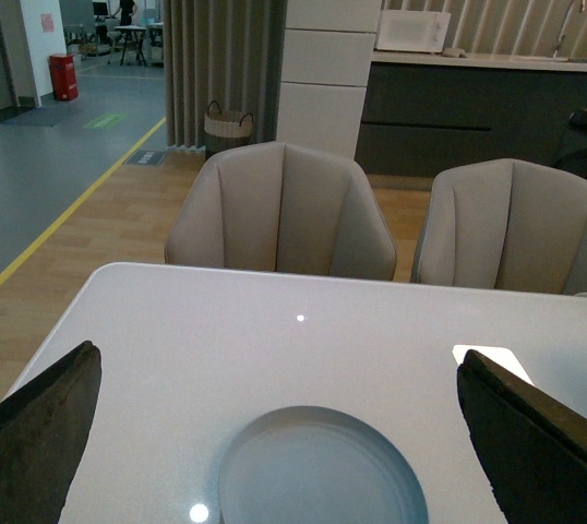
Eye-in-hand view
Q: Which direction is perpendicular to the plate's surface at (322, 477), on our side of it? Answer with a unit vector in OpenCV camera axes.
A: x=0.07, y=-0.86, z=-0.51
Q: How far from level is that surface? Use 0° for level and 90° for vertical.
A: 4°
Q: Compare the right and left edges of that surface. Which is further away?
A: Right
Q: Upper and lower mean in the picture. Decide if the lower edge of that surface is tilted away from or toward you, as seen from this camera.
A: Toward
